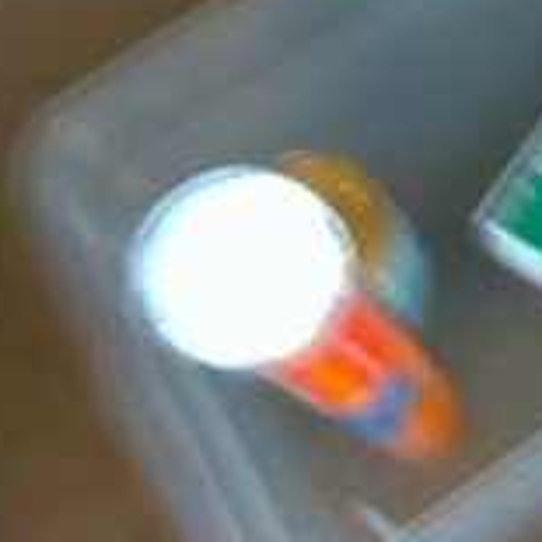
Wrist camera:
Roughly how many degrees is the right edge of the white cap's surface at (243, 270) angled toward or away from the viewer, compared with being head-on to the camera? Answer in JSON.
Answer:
{"direction": "toward", "degrees": 16}
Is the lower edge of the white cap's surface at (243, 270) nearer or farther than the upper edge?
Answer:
nearer
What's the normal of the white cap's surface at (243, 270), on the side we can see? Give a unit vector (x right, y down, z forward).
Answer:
(-0.24, -0.20, -0.95)
